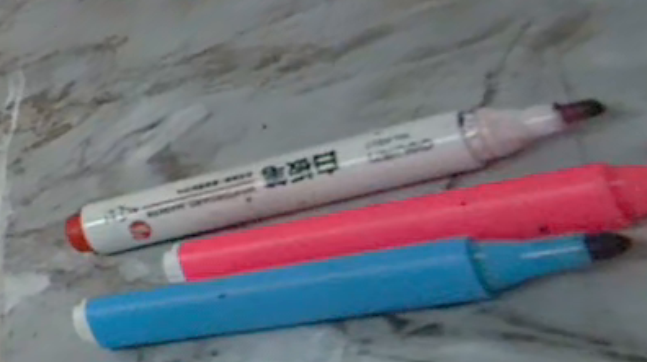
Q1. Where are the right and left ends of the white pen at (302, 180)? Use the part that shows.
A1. (599, 108) and (68, 237)

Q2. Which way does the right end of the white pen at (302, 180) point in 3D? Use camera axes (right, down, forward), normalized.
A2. [0.91, -0.29, -0.29]

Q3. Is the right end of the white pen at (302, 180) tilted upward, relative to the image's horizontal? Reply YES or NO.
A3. YES

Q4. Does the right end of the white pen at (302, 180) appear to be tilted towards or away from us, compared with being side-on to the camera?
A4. towards

